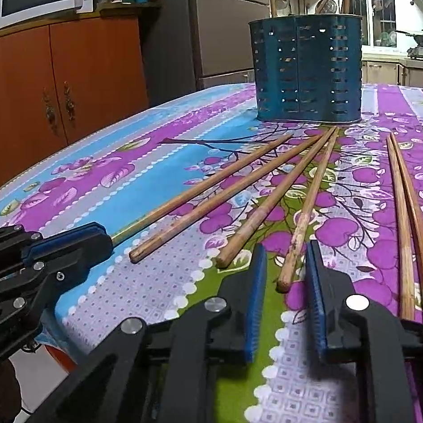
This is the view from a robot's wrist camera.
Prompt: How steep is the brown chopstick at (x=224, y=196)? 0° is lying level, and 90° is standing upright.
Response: 0 degrees

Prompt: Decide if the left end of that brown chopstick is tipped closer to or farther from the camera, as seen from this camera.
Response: Closer

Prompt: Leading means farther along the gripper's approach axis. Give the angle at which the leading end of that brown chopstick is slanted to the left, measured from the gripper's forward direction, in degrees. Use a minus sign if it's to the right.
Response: -35

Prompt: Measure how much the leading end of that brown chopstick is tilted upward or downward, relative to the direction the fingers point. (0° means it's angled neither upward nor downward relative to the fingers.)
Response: Up by 16 degrees

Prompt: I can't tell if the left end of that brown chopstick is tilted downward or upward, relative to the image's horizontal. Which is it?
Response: Down

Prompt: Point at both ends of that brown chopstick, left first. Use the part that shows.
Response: (x=129, y=259) and (x=321, y=134)

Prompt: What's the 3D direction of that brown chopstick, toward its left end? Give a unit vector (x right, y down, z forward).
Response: [-0.72, 0.48, -0.50]

